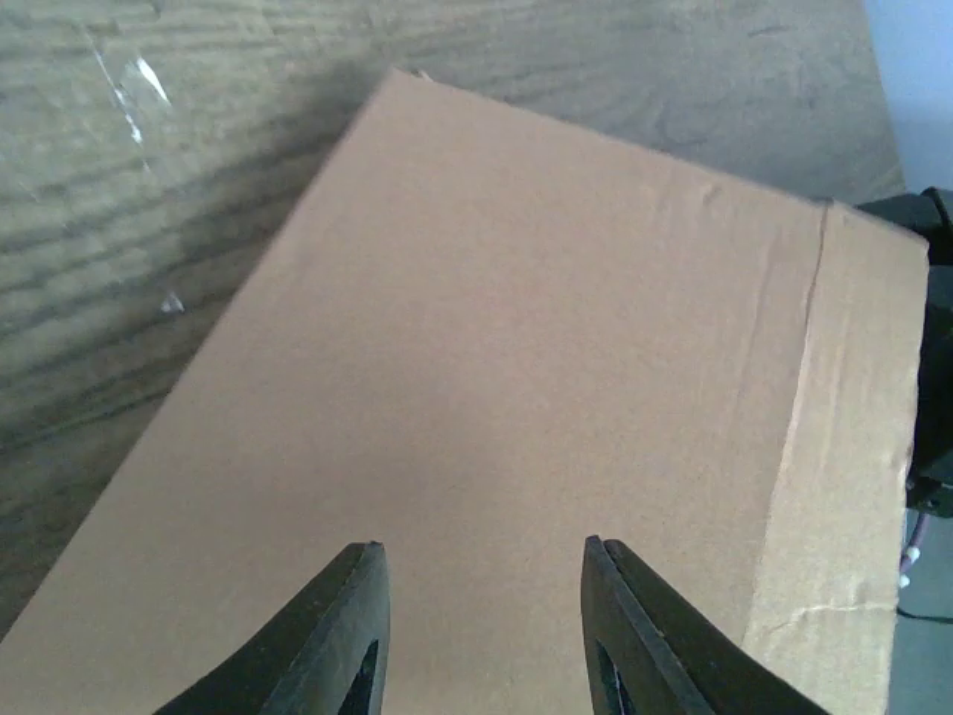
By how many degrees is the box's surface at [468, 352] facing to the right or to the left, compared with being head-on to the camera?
0°

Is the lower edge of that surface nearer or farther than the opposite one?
nearer

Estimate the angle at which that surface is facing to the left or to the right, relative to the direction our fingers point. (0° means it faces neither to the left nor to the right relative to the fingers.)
3° right

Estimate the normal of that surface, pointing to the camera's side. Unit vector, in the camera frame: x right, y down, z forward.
(0.02, -0.35, -0.94)

